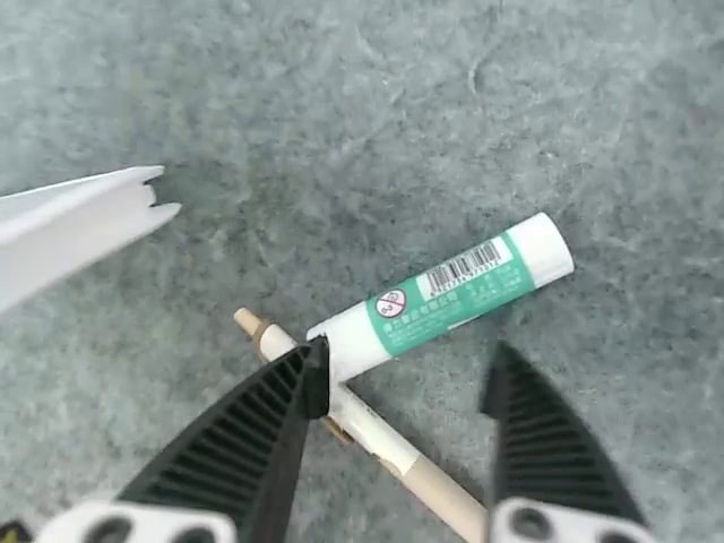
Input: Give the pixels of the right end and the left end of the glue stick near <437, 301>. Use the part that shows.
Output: <563, 239> and <318, 360>
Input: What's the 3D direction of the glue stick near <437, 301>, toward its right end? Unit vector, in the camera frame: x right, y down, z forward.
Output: [0.87, -0.45, -0.20]
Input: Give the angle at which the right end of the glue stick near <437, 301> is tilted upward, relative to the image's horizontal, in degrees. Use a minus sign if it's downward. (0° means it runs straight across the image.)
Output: 26
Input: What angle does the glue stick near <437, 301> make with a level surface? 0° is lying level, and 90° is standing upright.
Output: 1°
